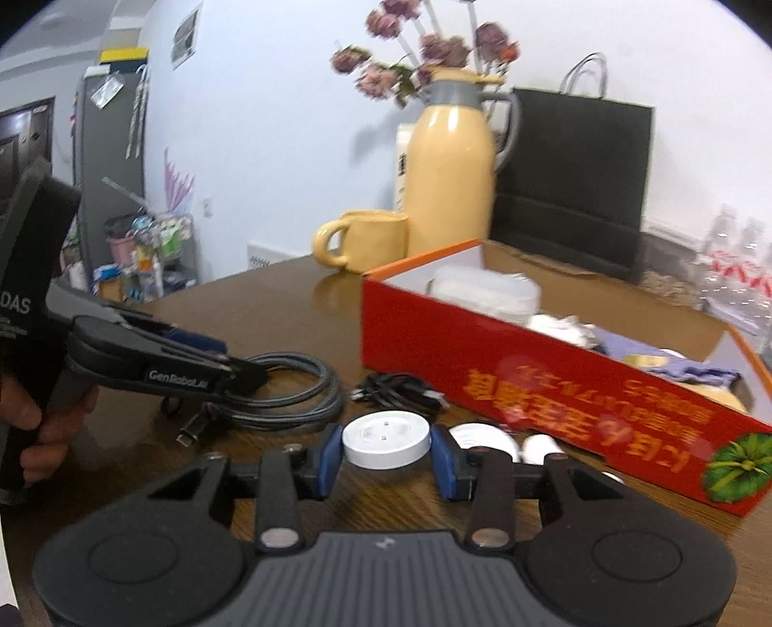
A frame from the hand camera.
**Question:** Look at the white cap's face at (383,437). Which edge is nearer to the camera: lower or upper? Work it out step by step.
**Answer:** Normal (right, down, forward): [-0.05, -0.97, -0.25]
Result: lower

